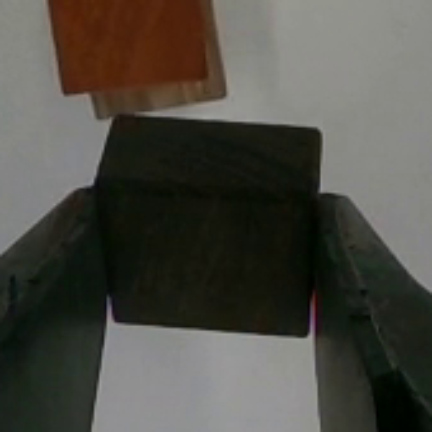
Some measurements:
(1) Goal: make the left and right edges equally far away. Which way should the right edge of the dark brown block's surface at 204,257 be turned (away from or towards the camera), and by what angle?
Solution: Turn it 8° away from the camera
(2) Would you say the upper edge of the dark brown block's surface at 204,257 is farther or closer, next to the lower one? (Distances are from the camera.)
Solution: Closer
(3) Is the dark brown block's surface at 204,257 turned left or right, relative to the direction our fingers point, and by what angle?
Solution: 3° left
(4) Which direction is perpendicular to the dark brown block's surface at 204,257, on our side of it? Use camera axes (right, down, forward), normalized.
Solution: [-0.09, 0.69, -0.71]
